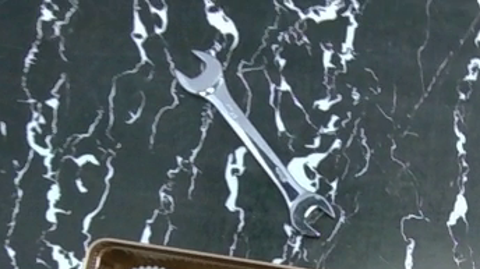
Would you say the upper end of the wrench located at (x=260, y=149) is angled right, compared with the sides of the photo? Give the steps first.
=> Ends: upper (x=187, y=56); lower (x=324, y=232)
Result: no
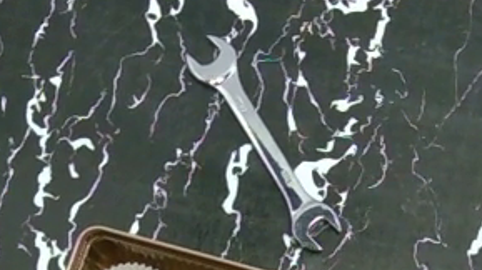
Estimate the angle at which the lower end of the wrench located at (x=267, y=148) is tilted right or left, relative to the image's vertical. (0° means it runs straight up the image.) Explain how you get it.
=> Ends: lower (x=327, y=246); upper (x=201, y=42)
Result: right by 32°
